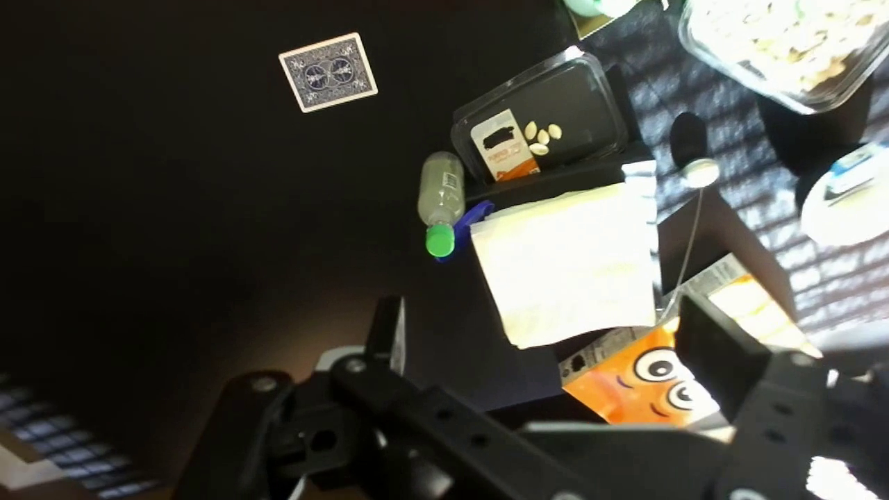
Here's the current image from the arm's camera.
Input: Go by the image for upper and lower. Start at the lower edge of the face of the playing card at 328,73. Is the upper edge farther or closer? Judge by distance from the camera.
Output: closer
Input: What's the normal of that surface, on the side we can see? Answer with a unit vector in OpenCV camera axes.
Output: [-0.04, 0.56, -0.83]
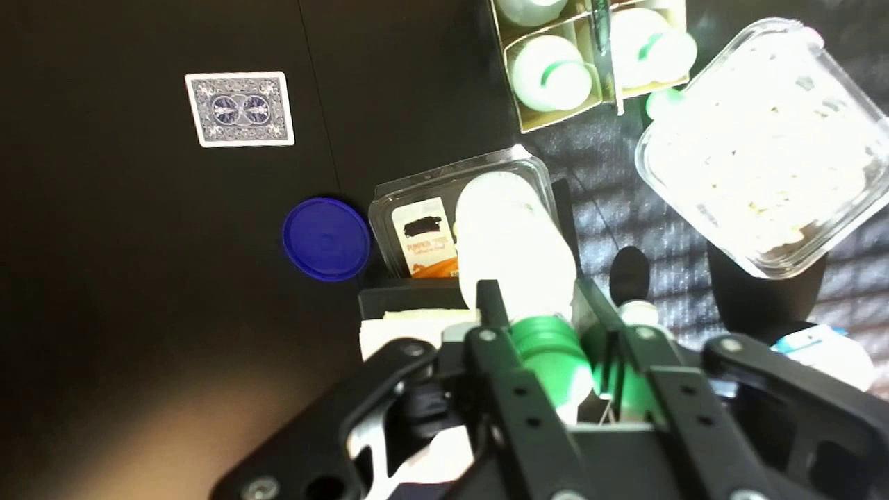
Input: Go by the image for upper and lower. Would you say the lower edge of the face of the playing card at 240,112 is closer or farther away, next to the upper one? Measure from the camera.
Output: farther away
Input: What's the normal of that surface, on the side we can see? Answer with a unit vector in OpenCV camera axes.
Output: [-0.07, 0.41, -0.91]
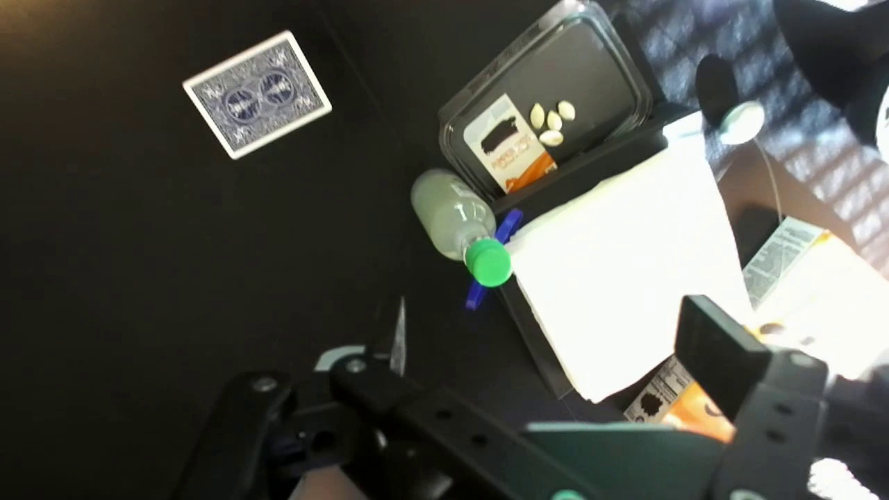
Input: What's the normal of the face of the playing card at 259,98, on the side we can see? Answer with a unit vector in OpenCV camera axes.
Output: [0.20, 0.37, -0.91]
